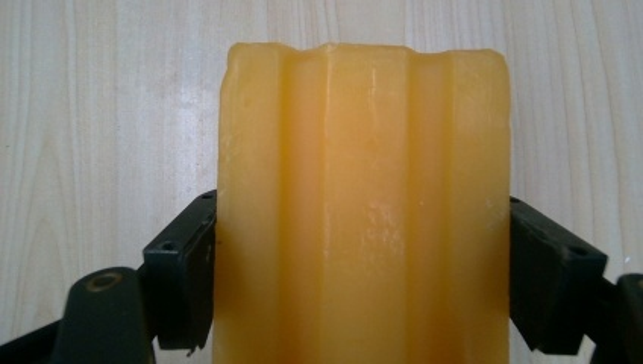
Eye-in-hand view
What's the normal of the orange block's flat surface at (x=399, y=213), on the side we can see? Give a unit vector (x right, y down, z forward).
[0.09, -0.03, -1.00]
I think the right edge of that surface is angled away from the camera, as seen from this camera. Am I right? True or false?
True
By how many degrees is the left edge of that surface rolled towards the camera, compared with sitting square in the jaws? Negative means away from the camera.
5
